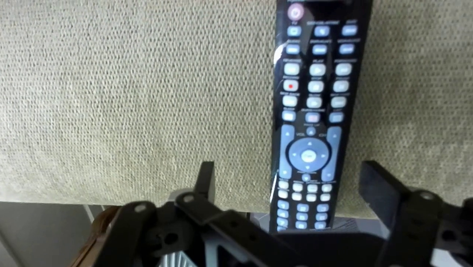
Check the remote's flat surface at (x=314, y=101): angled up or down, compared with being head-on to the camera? down
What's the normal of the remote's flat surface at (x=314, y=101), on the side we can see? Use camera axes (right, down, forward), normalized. [-0.10, 0.48, -0.87]
